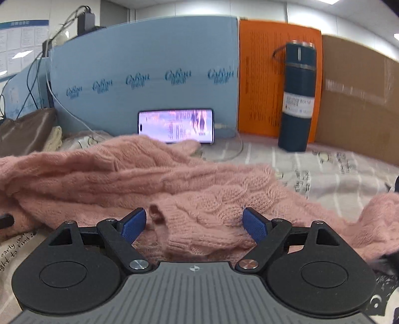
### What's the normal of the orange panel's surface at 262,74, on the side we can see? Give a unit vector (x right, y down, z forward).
(-0.36, 0.44, -0.82)

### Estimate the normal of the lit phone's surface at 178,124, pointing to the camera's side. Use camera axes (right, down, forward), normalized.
(-0.01, 0.08, -1.00)

